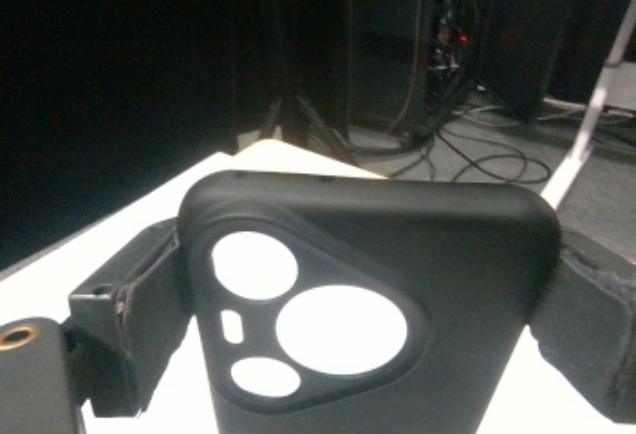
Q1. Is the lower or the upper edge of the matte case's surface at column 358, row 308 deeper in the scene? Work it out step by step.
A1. Normal (right, down, forward): x=-0.06, y=0.42, z=-0.90
Result: the lower edge

